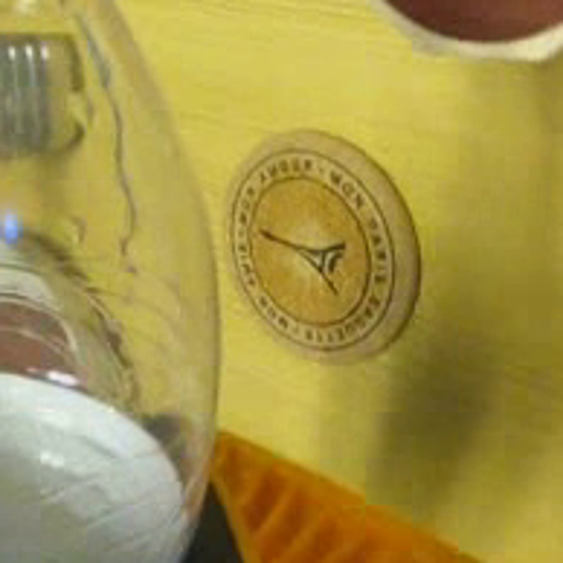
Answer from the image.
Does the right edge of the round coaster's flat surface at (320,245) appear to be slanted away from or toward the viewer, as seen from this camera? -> Toward the viewer
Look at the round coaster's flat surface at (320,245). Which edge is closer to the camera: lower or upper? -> The upper edge
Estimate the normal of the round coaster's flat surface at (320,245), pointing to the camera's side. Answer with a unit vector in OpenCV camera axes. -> [-0.74, 0.25, -0.63]
